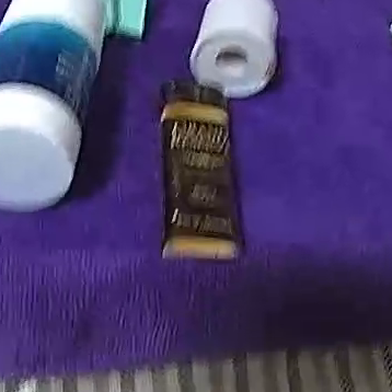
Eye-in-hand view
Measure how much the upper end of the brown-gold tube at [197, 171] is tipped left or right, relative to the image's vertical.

Left by 5°.

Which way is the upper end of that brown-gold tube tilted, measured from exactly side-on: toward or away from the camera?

Away.

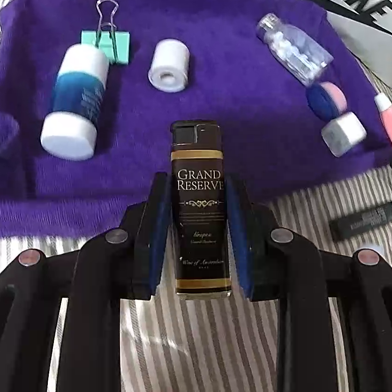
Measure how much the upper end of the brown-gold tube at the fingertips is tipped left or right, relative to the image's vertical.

Left by 1°.

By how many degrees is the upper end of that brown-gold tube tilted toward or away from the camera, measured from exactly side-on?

Away by 5°.

